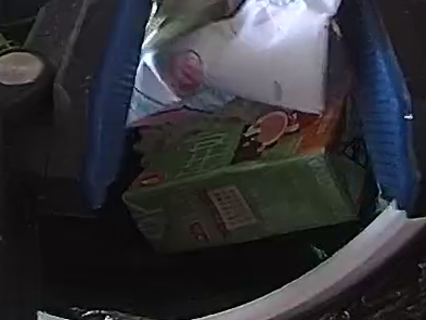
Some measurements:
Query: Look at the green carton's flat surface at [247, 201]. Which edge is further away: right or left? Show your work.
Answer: Normal (right, down, forward): [-0.18, 0.71, -0.68]
Result: The left edge.
